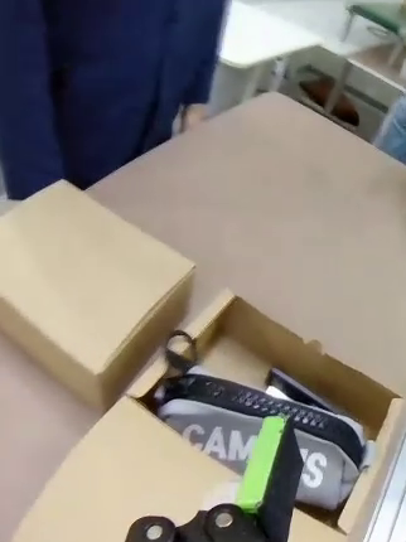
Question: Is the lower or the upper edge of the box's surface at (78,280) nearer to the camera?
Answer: Lower

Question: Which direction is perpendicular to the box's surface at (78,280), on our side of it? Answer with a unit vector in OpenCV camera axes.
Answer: [0.14, -0.65, -0.75]

